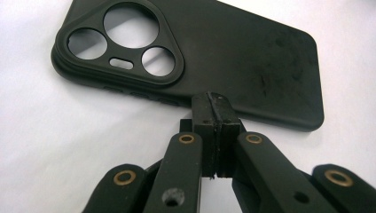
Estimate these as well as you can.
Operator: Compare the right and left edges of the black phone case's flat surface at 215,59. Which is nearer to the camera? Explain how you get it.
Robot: Normal (right, down, forward): [0.26, -0.27, -0.92]
Result: the left edge
